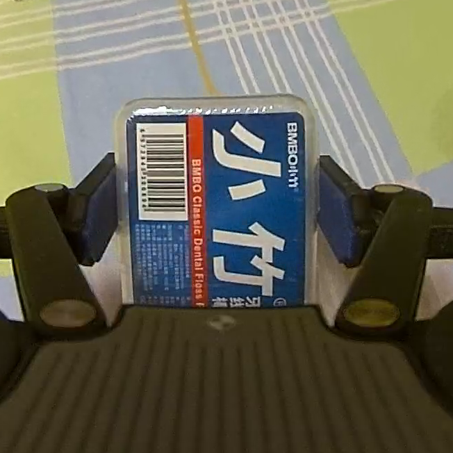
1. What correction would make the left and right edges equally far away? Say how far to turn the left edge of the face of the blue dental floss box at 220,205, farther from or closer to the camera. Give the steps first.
Normal (right, down, forward): (0.02, 0.14, -0.99)
Result: Turn it 1 degree farther from the camera.
